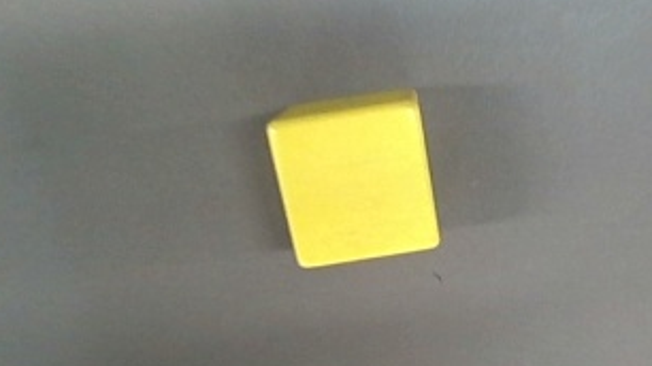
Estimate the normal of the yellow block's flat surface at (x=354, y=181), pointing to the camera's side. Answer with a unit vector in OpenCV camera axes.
[-0.11, 0.15, -0.98]

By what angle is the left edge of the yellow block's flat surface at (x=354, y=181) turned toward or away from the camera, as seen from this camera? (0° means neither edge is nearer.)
5 deg away from the camera

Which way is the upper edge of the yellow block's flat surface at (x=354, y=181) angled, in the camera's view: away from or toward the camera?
toward the camera

